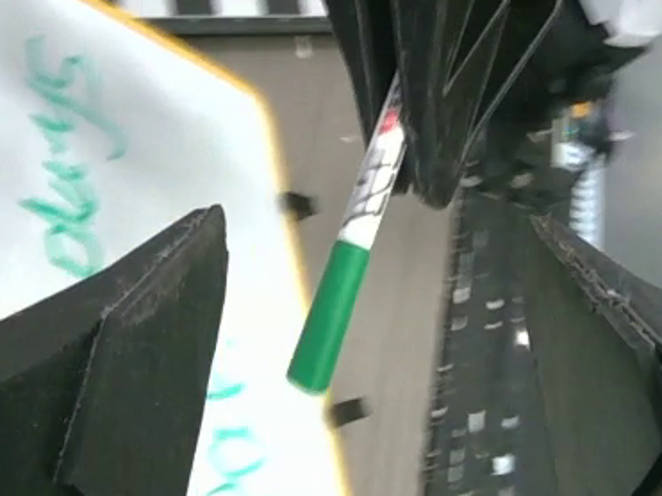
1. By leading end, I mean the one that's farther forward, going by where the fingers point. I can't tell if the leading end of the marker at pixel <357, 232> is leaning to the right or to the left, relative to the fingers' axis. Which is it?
to the right
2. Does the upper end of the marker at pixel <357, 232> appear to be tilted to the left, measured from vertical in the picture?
no
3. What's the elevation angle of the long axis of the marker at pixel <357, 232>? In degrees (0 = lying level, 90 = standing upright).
19°
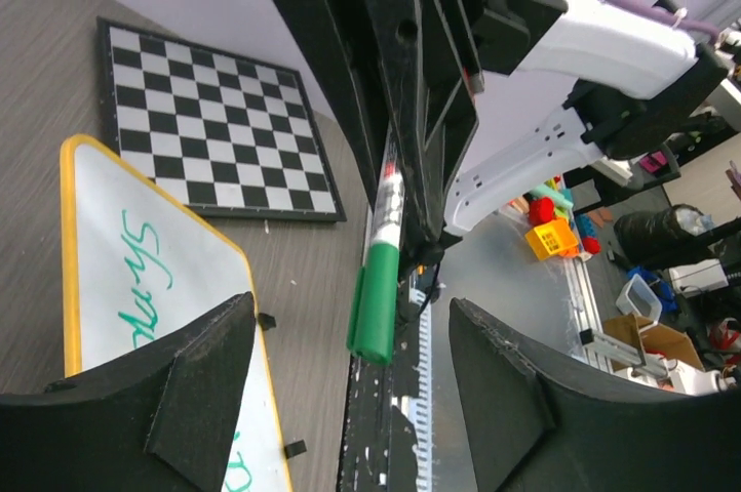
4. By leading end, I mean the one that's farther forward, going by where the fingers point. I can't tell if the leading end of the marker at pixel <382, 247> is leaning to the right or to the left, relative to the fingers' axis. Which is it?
to the right
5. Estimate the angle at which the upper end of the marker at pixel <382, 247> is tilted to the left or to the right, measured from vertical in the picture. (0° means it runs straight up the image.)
to the right by 8°
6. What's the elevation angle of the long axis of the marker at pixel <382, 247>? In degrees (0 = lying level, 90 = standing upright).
0°
